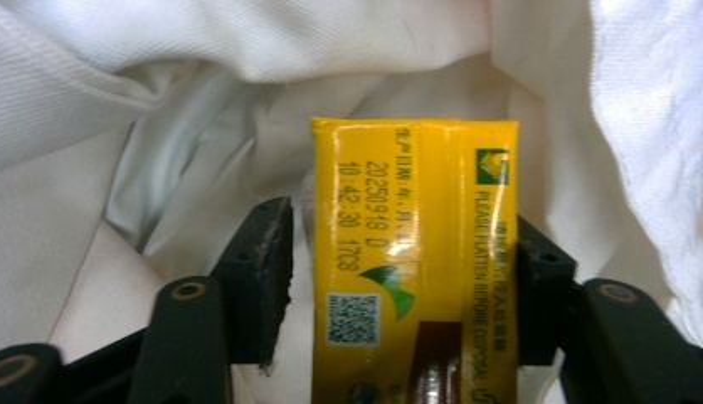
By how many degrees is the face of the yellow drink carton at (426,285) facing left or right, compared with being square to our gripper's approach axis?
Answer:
1 deg left
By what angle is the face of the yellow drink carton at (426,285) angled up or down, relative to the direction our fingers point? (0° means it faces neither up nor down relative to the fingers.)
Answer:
15 deg up
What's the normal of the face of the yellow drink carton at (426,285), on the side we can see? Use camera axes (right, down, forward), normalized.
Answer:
(-0.01, 0.04, -1.00)
